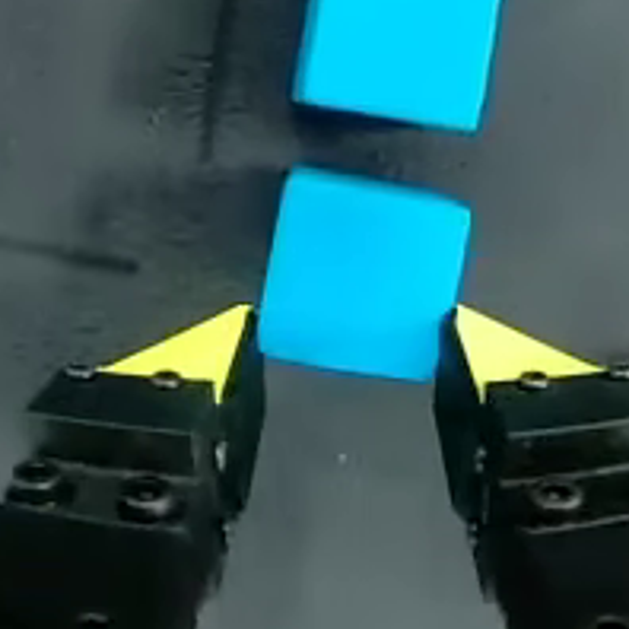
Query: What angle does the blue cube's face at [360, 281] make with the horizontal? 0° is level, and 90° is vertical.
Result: 8°
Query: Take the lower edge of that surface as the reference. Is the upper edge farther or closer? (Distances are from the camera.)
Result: closer
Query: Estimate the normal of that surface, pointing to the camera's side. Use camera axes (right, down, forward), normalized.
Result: [0.03, 0.22, -0.97]
